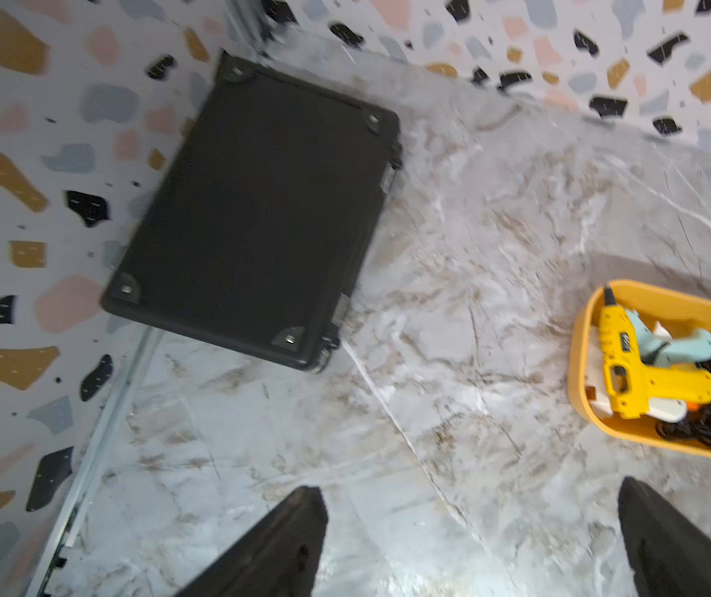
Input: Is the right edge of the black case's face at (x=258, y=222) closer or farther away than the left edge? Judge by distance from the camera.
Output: closer
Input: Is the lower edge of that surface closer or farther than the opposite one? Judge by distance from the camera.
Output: closer
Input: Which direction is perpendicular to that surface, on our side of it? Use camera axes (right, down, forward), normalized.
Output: x=-0.17, y=-0.22, z=-0.96
